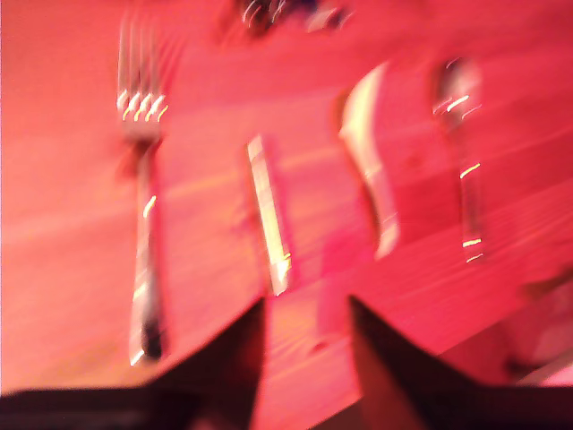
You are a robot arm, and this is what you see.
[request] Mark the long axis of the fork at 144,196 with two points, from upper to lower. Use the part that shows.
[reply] 137,20 and 149,362
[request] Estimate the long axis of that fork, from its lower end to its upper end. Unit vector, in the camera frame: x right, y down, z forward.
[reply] [-0.10, -0.97, 0.22]
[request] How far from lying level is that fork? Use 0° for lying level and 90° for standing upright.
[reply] 0°
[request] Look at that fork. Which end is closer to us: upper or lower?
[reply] Lower
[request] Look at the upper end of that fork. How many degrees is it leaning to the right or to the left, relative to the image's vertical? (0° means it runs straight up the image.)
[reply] Left by 2°
